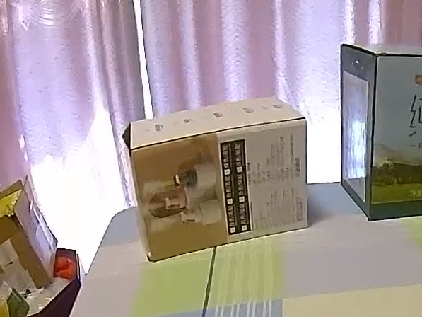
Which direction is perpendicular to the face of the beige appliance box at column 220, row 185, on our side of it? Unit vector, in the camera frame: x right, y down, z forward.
[0.15, 0.28, -0.95]
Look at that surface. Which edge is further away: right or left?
right
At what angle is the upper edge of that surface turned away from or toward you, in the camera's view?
19 degrees toward
